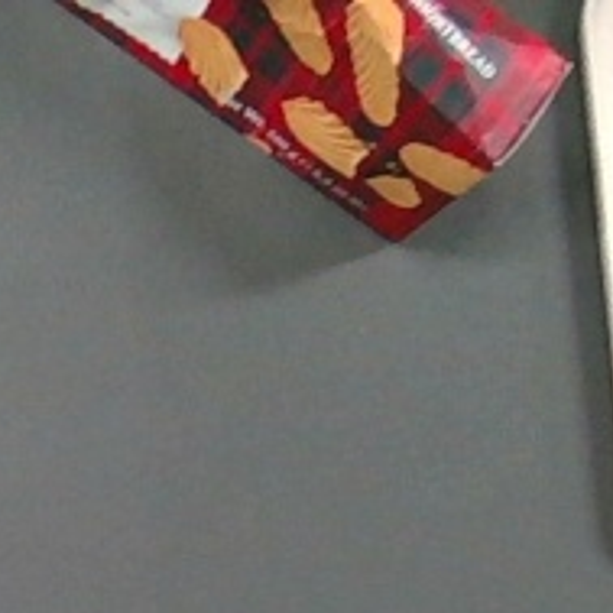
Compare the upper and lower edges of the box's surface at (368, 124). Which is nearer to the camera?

upper

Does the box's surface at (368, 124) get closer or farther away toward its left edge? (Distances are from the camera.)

farther away

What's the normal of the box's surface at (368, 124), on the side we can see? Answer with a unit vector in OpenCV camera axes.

(-0.58, 0.71, -0.39)

